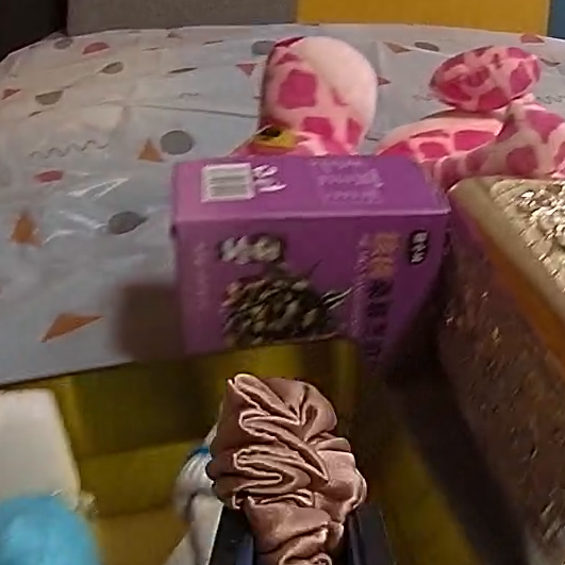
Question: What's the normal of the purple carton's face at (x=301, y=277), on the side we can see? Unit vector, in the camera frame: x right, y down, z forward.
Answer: [0.12, 0.53, -0.84]

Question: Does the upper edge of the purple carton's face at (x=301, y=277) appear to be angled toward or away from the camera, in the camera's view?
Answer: Toward the camera

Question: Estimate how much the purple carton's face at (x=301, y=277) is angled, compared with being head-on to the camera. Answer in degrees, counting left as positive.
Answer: -10

